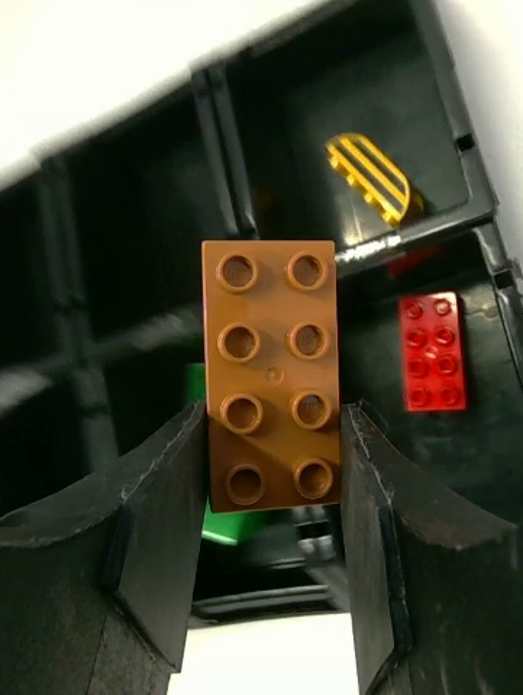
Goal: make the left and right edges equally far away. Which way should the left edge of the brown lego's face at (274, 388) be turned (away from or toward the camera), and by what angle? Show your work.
Normal (right, down, forward): (0.06, 0.01, -1.00)
Result: turn it away from the camera by 5°
